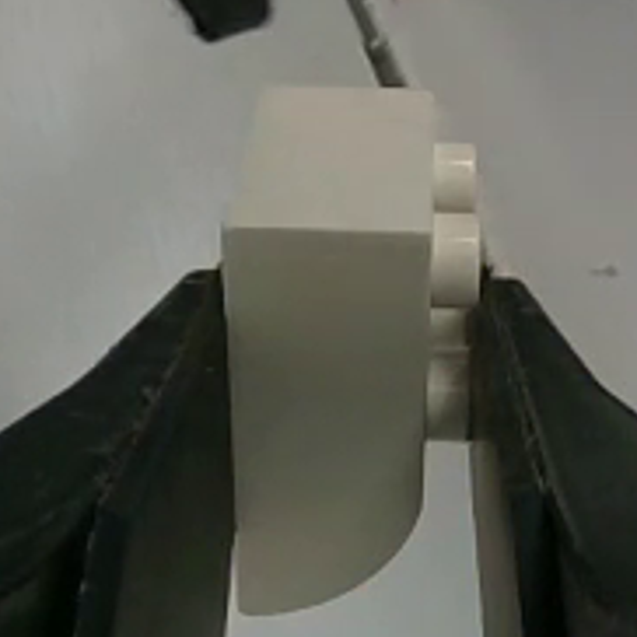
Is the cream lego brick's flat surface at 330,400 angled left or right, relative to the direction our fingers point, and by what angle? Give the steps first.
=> Normal (right, down, forward): [-0.09, 0.57, -0.81]
Fingers: [0.03, -0.84, 0.54]
Result: 3° left
